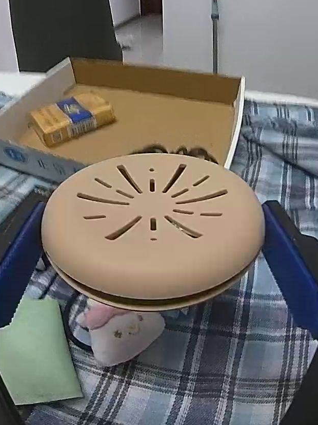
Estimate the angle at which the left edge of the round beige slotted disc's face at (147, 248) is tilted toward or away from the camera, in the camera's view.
3° away
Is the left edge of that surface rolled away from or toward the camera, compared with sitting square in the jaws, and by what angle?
2° away
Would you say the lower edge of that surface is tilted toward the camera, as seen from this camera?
yes
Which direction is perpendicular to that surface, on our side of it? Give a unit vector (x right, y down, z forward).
[-0.02, -0.80, -0.60]
